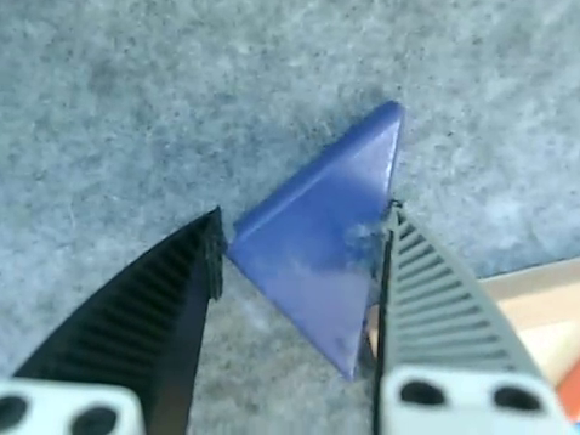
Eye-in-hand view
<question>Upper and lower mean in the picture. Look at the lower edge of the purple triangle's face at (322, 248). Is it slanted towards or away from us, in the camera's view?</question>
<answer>Away</answer>
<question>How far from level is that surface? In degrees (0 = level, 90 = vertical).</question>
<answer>1 degree</answer>
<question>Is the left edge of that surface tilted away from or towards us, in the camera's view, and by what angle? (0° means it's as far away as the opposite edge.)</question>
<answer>6 degrees towards</answer>
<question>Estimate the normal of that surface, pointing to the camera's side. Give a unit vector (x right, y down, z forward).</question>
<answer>(0.04, 0.42, -0.91)</answer>
